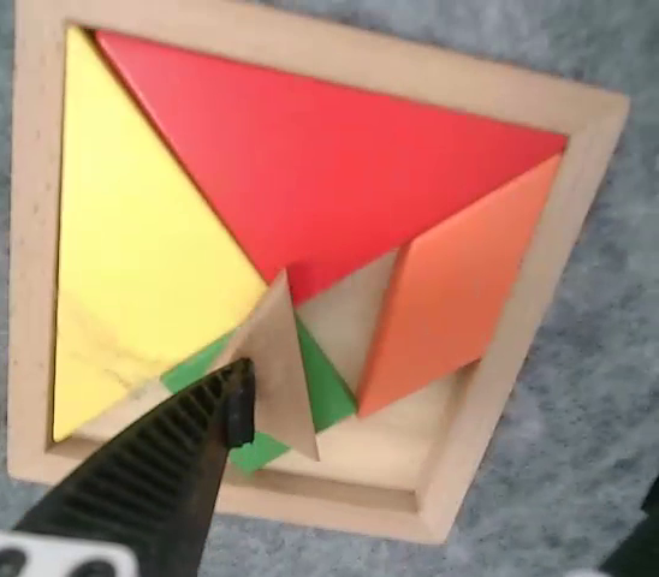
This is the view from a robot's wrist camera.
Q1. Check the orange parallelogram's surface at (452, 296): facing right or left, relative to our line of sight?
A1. right

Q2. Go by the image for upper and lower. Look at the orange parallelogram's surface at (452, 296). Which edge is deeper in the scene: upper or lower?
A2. the lower edge

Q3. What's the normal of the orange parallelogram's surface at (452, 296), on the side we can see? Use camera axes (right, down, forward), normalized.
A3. x=0.08, y=0.38, z=-0.92

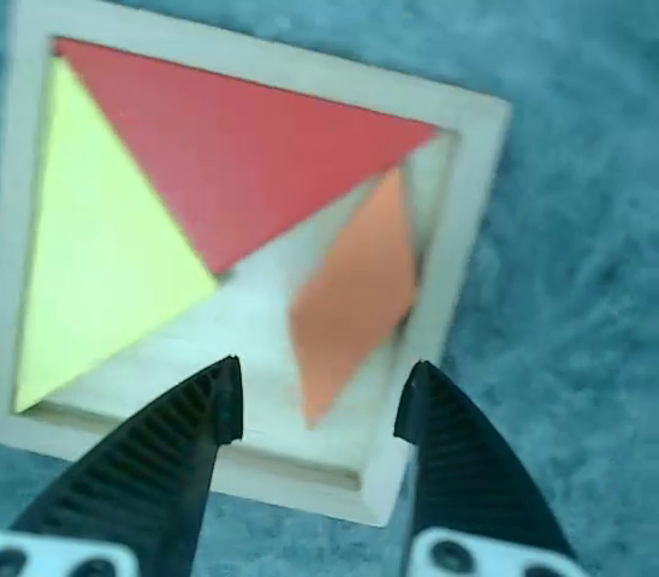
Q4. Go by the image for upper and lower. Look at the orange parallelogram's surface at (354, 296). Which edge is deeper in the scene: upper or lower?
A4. the lower edge

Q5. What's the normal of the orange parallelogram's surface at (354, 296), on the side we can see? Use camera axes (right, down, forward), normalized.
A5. x=0.04, y=0.22, z=-0.98

